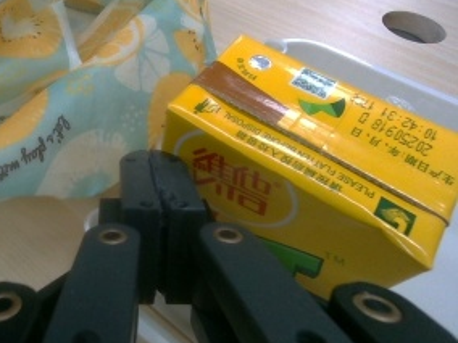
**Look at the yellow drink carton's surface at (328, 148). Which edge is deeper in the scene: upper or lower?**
upper

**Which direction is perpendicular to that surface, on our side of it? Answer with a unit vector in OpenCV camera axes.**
[0.24, -0.45, -0.86]

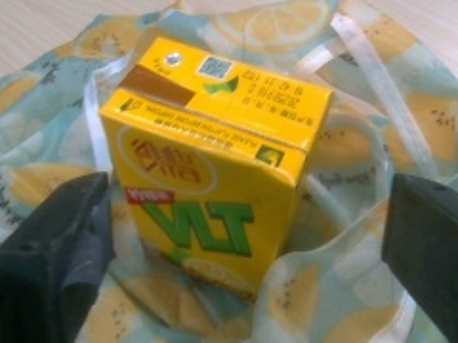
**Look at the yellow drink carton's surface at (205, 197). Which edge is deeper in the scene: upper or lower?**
lower

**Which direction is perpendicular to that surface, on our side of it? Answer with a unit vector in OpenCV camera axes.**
[-0.37, 0.71, -0.60]

